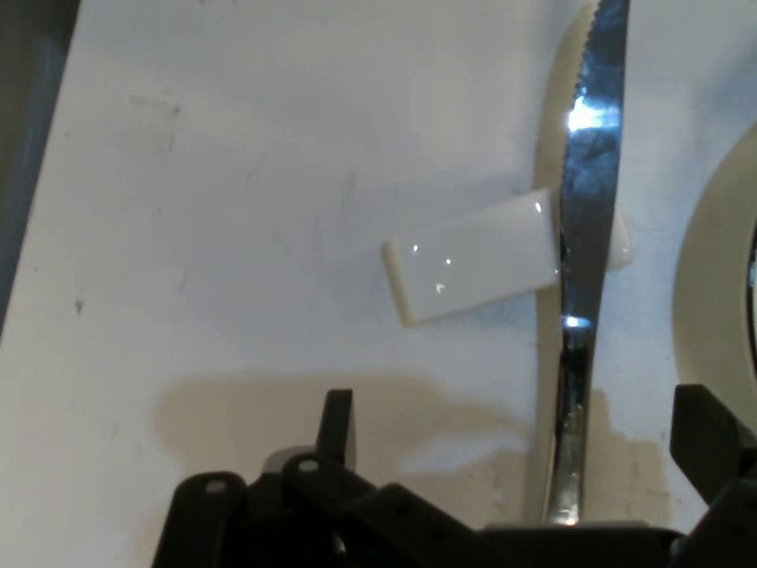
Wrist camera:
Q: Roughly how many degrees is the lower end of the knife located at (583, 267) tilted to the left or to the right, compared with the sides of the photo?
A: left by 4°
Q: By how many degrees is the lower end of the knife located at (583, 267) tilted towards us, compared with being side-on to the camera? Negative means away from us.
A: -1
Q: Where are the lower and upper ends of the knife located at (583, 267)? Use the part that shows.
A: (565, 525) and (604, 0)
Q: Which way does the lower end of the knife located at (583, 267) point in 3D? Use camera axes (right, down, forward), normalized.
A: [-0.06, 1.00, 0.06]
